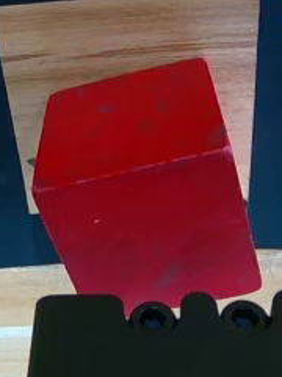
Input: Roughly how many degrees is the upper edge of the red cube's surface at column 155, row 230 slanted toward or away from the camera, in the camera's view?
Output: Toward by 36°.
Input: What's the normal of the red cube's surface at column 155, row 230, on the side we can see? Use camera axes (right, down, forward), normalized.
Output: (0.02, 0.54, -0.84)
